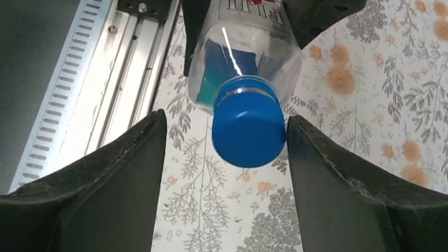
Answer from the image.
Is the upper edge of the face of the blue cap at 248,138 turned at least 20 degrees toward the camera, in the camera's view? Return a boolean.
True

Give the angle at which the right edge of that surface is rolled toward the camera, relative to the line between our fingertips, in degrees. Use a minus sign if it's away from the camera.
-4

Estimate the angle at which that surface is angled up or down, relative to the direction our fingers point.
Up by 23 degrees.

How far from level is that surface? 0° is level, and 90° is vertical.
46 degrees.

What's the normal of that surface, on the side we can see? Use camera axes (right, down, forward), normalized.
x=0.04, y=0.57, z=-0.82

